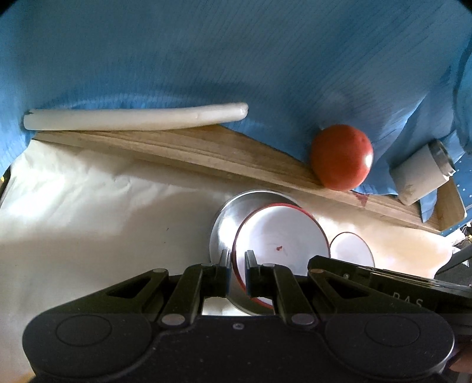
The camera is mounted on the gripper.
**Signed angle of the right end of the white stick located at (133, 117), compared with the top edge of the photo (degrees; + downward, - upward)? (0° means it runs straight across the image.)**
-1

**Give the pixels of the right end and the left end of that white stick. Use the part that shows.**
(247, 123) and (23, 128)

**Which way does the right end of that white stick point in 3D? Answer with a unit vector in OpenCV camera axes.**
x=0.94, y=-0.02, z=0.35

